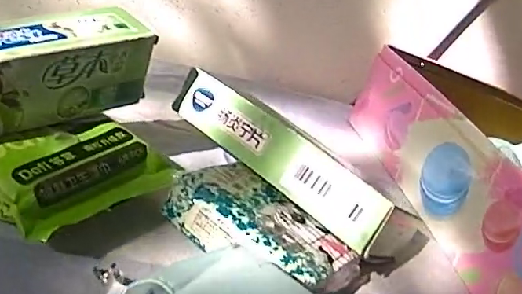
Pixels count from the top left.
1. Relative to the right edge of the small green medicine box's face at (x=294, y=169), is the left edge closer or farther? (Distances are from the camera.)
farther
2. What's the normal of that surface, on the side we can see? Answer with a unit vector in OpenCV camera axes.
[-0.42, -0.19, -0.89]
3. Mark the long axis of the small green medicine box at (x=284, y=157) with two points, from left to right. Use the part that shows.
(x=183, y=82) and (x=380, y=235)
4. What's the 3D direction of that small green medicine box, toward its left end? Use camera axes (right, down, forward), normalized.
[-0.71, -0.54, 0.45]
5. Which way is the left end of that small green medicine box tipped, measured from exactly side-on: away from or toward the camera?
away
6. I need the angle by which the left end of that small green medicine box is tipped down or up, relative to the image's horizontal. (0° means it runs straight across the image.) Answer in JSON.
{"direction": "up", "degrees": 38}
